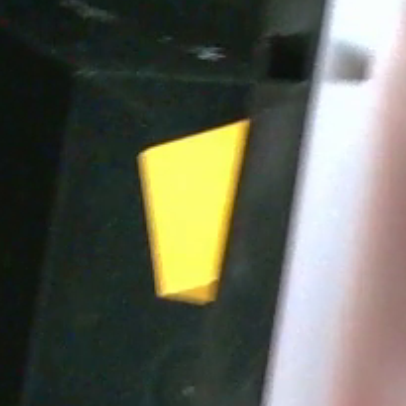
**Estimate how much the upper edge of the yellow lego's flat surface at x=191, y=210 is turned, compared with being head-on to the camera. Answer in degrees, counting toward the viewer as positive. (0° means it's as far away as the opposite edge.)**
-15

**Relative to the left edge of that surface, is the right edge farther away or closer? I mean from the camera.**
closer

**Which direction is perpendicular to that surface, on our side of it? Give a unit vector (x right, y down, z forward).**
x=-0.54, y=-0.22, z=-0.81

